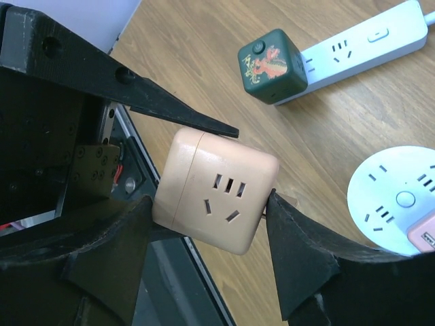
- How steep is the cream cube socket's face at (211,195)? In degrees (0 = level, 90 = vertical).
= 29 degrees.
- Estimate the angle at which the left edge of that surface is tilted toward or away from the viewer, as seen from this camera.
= Away by 10 degrees.
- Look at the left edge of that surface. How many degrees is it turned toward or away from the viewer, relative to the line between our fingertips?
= Away by 8 degrees.
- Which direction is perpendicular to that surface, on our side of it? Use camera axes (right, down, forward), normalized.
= (-0.15, 0.03, -0.99)
